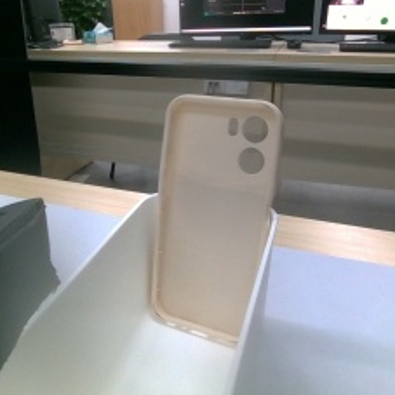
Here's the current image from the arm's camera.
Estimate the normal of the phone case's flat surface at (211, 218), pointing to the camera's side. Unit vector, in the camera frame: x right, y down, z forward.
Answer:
x=-0.33, y=0.15, z=-0.93
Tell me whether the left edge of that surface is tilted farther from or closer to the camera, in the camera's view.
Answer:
farther
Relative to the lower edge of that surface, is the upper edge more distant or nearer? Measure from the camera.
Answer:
nearer
